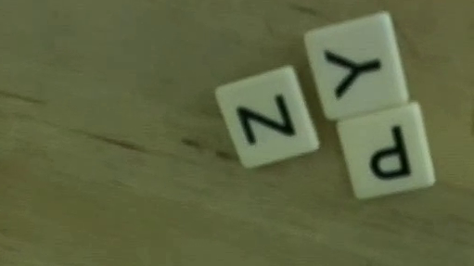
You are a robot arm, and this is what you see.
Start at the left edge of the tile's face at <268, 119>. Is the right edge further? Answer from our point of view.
nope
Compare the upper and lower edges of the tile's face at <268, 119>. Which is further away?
the lower edge
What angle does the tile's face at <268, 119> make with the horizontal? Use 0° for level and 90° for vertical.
1°
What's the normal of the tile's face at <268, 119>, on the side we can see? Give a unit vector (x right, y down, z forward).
[-0.32, 0.19, -0.93]
